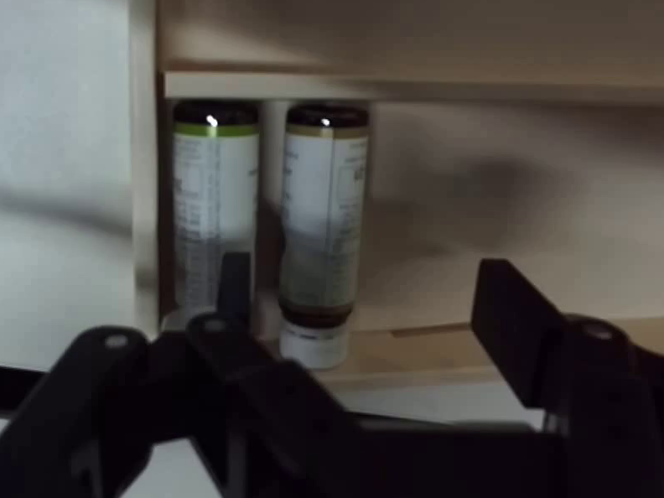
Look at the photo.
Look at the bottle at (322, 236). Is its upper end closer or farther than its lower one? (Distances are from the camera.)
closer
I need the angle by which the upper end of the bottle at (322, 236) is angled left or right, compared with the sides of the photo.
right by 5°
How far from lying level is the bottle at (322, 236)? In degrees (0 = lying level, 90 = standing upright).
1°
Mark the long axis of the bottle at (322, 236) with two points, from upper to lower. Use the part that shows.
(334, 104) and (311, 368)
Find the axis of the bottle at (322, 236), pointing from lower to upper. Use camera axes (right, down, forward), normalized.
(0.09, -0.93, -0.35)
